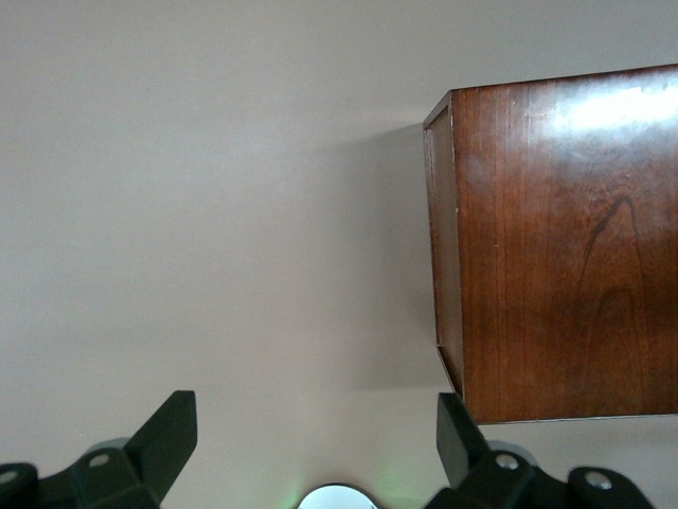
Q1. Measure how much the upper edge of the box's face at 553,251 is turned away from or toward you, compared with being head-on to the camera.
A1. Toward me by 10°

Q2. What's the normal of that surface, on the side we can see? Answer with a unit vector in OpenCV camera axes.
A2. [-0.08, 0.16, -0.98]

